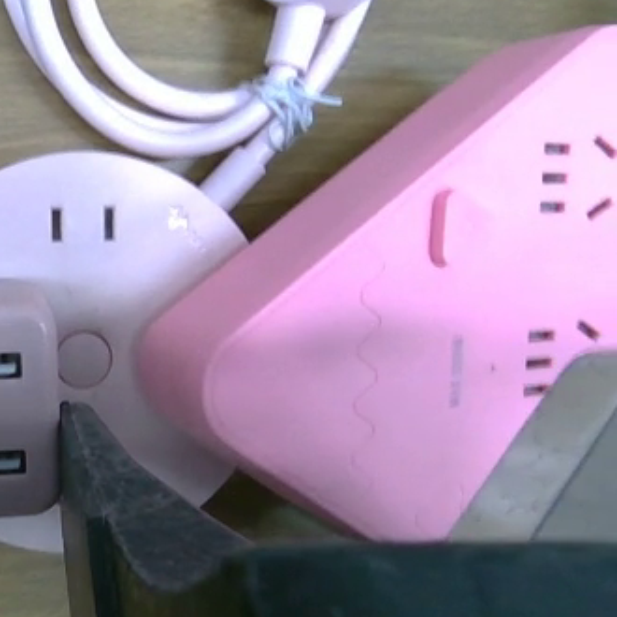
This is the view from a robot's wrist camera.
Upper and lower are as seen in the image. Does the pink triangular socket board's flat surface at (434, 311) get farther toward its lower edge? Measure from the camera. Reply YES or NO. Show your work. Normal (right, down, forward): (0.59, 0.10, -0.80)
Result: YES
